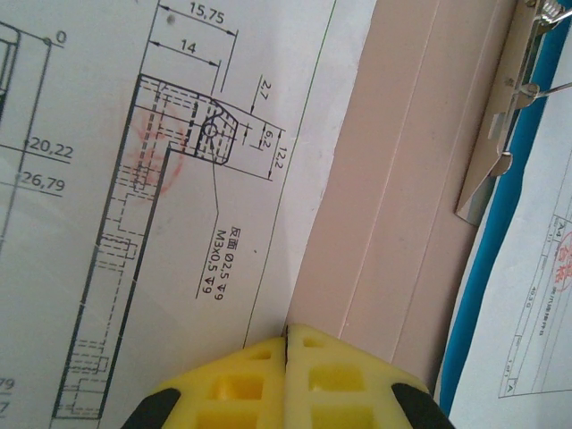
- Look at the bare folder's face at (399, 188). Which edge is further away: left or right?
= the right edge
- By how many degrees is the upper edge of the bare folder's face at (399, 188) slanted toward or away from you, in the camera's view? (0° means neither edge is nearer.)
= toward me by 8°
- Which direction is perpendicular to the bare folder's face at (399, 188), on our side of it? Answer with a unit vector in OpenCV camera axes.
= x=0.44, y=0.16, z=-0.88
